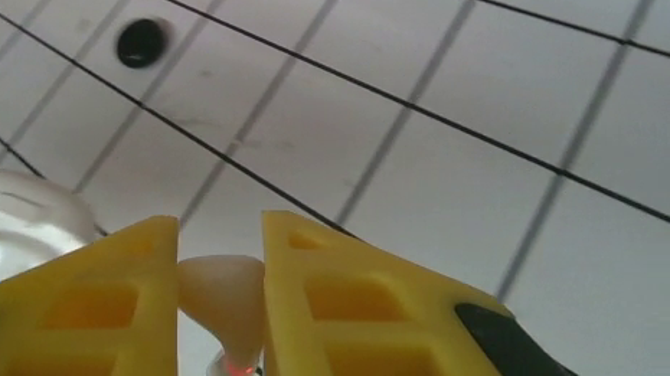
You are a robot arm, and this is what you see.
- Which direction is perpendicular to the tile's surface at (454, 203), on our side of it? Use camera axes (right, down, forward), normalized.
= (-0.21, -0.30, -0.93)
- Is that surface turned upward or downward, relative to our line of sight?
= Up.
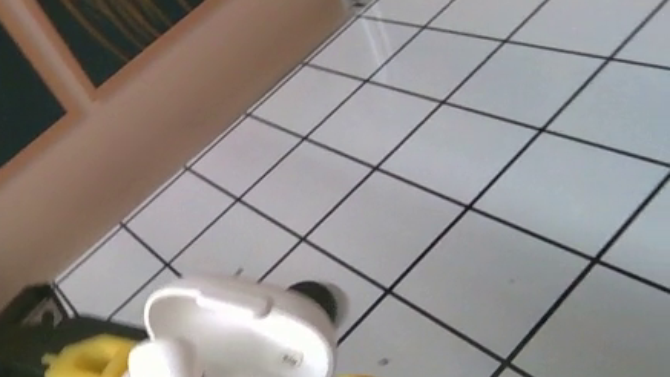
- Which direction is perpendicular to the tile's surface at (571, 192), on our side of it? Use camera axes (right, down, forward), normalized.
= (-0.28, -0.67, -0.68)
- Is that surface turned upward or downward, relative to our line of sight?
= Up.
